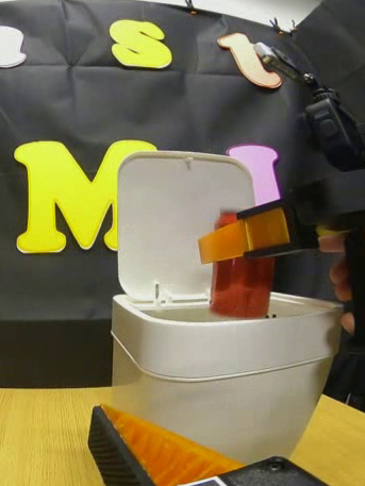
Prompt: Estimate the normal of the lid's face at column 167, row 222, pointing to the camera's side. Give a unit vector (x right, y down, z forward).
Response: (0.31, 0.07, -0.95)

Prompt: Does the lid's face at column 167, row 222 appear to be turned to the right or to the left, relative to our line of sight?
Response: right

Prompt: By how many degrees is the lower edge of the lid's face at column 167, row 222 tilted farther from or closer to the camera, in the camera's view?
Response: 0°

